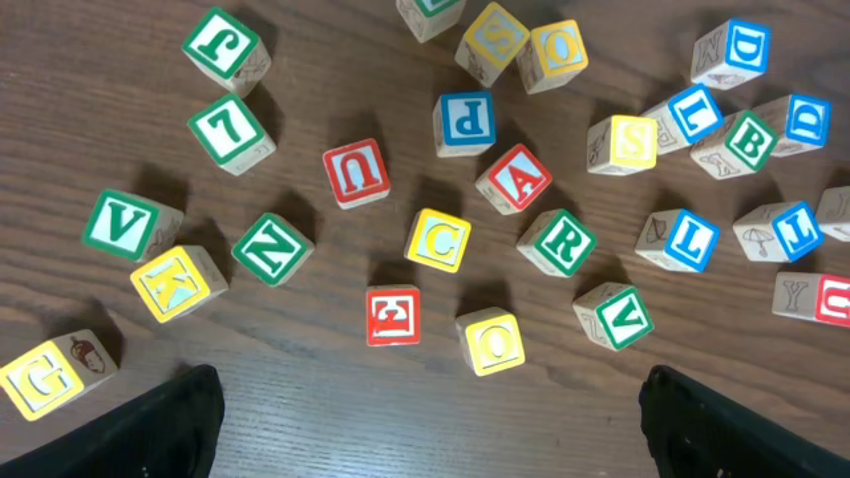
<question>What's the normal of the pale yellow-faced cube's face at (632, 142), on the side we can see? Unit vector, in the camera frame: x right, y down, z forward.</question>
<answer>[0.11, -0.01, -0.99]</answer>
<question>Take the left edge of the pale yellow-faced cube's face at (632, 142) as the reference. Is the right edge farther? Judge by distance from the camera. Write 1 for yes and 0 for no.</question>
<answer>1</answer>
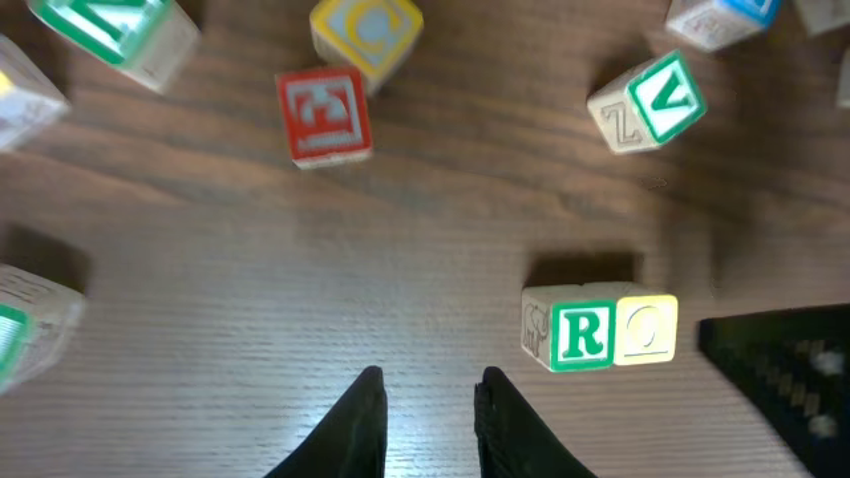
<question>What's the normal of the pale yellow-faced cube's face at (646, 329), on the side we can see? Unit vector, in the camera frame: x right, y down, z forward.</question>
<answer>[0.20, 0.09, -0.98]</answer>
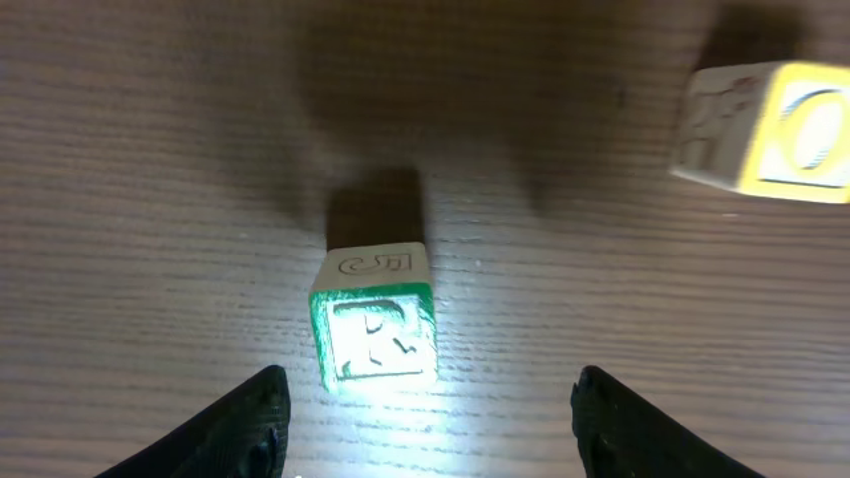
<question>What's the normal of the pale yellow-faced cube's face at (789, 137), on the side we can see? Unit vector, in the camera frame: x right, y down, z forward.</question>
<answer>[0.03, 0.30, -0.95]</answer>
